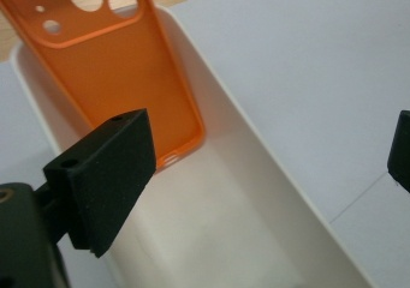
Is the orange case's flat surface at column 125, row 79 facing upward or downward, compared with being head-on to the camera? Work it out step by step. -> Normal (right, down, forward): (0.41, 0.44, -0.80)
Result: downward
